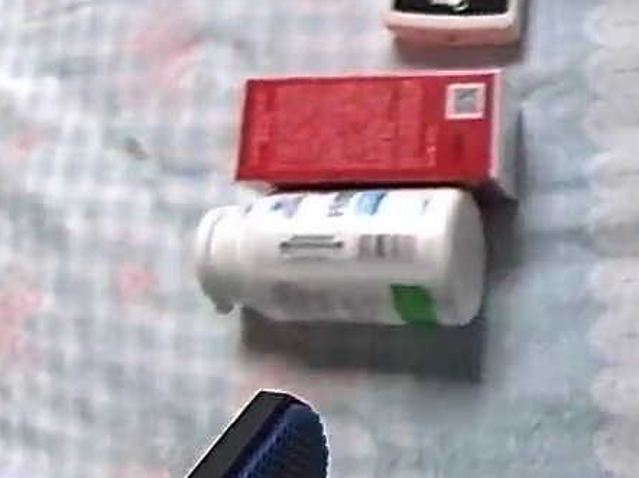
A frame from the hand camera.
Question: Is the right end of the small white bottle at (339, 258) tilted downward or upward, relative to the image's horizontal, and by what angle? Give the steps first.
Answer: Ends: right (485, 260); left (195, 254)
Result: Downward by 1 degree.

